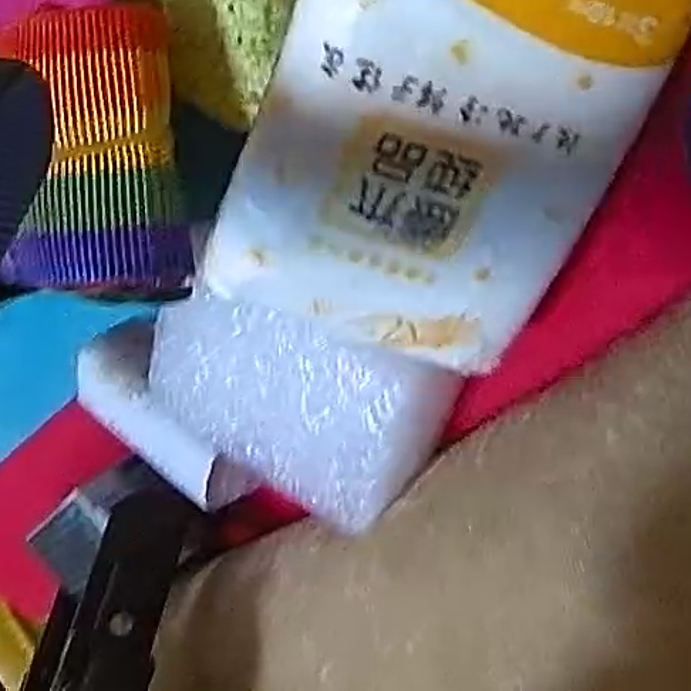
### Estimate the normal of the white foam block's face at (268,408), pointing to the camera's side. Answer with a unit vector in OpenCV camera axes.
[-0.57, 0.48, -0.67]

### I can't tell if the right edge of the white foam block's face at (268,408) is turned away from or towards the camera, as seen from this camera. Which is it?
towards

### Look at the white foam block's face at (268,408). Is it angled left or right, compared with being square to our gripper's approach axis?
left

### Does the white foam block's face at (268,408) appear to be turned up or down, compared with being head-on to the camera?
down

